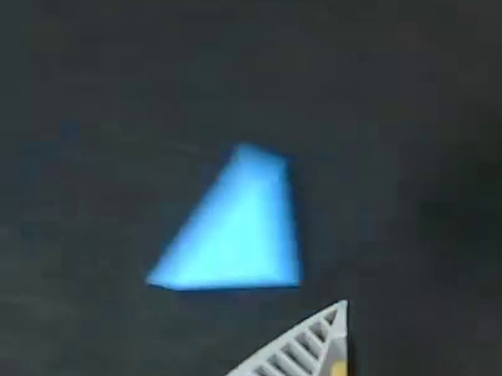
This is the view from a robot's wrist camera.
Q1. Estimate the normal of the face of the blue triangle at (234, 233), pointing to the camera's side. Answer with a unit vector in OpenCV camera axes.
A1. [-0.22, 0.14, -0.97]

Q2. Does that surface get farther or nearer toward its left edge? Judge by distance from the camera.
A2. Farther

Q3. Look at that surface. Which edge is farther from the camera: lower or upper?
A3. Lower

